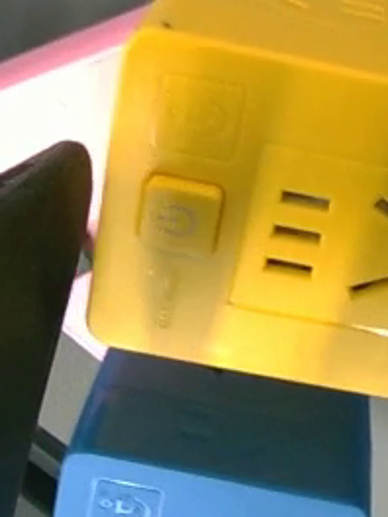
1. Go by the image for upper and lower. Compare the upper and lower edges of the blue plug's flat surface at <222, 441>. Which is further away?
The upper edge
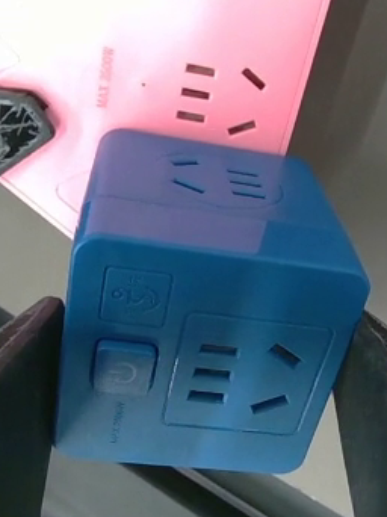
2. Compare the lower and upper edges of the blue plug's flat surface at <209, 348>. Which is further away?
The lower edge
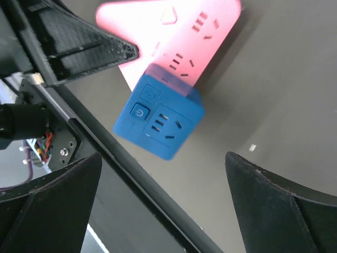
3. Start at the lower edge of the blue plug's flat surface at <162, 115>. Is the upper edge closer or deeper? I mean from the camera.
Closer
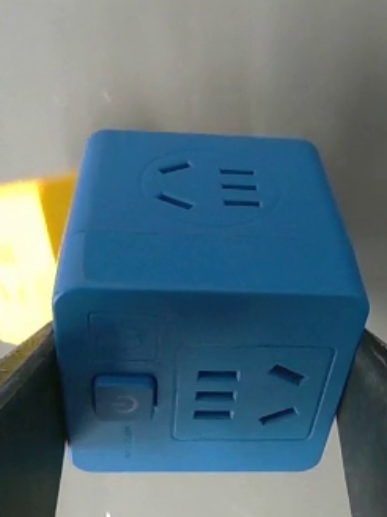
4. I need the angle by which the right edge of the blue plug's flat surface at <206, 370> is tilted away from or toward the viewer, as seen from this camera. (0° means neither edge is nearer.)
Away from the viewer by 3°
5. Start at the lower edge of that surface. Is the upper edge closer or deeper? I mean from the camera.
Closer
